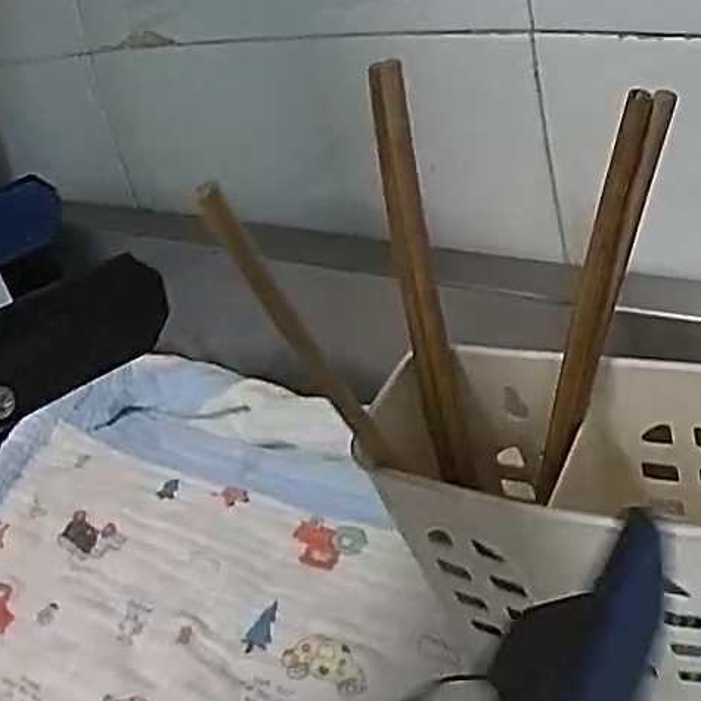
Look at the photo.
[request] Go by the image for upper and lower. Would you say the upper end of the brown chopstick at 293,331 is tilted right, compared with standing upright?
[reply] no
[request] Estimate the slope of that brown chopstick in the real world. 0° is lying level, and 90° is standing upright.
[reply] 78 deg
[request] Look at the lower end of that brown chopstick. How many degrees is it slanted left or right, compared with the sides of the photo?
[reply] 34 deg right
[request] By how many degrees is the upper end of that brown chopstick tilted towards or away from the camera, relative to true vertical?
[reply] 6 deg towards
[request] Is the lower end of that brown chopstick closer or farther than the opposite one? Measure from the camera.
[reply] farther
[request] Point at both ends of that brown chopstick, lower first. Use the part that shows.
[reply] 395,470 and 201,185
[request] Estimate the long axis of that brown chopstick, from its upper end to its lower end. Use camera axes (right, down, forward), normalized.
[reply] (0.44, 0.64, 0.63)
